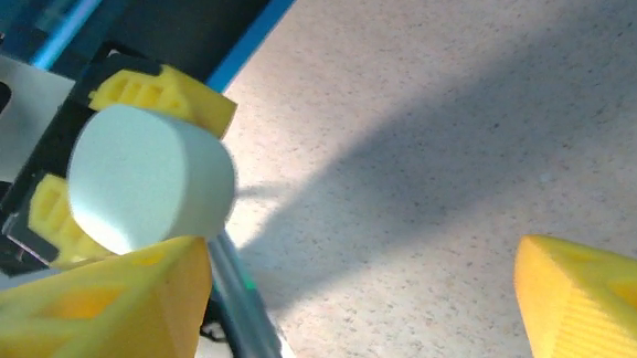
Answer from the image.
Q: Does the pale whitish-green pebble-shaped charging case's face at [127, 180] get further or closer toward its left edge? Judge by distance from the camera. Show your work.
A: Normal (right, down, forward): (-0.51, -0.12, -0.85)
Result: further
